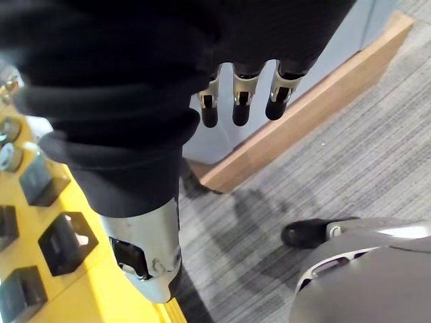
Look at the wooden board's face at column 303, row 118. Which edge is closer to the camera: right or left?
The left edge
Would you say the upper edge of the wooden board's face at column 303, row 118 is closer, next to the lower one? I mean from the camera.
Yes
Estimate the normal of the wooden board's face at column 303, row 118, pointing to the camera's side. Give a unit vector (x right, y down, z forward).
[0.51, 0.74, -0.43]
